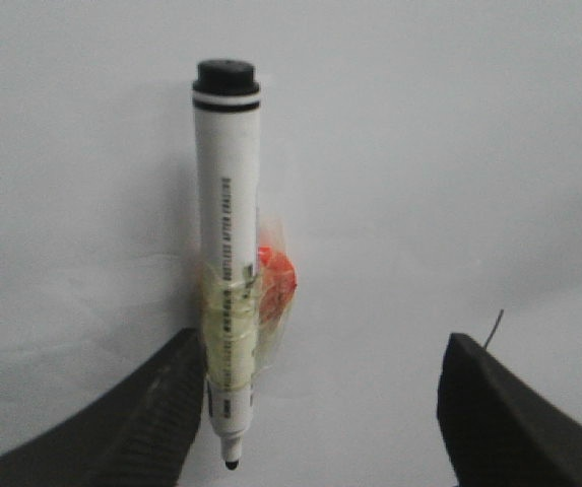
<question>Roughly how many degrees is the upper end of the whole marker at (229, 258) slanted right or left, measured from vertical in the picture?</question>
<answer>left by 2°</answer>
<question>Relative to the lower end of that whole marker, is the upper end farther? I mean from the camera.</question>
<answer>no</answer>
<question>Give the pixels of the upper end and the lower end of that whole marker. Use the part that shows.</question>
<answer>(222, 59) and (234, 469)</answer>
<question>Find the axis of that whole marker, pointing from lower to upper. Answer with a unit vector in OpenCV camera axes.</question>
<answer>[0.03, -0.87, -0.49]</answer>
